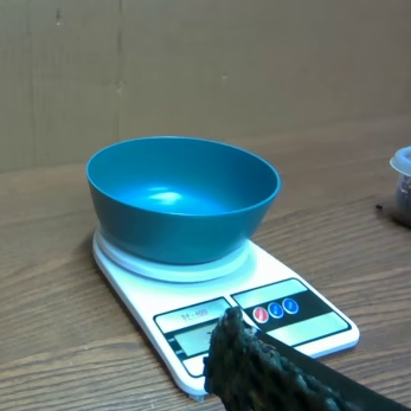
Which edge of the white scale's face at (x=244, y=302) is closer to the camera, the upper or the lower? the lower edge
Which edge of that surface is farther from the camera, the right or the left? the right edge
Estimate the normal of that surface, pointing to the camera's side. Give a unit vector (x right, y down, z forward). x=0.21, y=-0.81, z=-0.55
